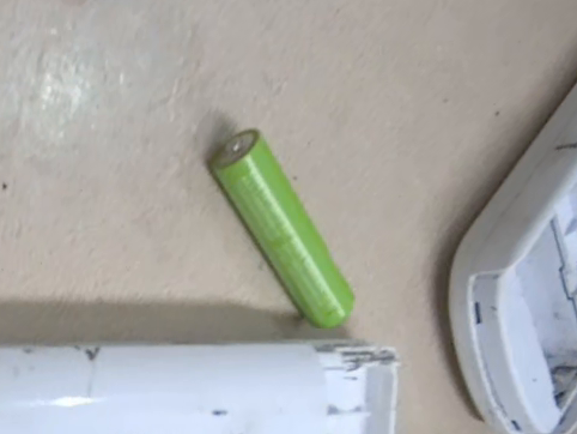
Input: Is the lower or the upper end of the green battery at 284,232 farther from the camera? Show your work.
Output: Ends: upper 228,139; lower 339,324
Axis, lower to upper (right, down, forward): (-0.48, -0.74, -0.48)
Result: The lower end.
